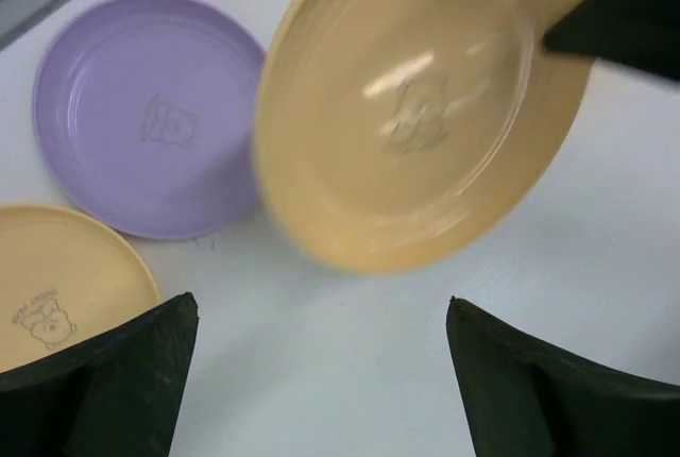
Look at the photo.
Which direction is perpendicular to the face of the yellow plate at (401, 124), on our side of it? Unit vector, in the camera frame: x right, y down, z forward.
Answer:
(0.43, 0.45, -0.78)
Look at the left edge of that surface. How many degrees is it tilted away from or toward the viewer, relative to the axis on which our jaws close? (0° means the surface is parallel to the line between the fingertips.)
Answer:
26 degrees toward
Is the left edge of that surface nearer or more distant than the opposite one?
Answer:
nearer
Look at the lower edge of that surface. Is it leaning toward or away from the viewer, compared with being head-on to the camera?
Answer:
away
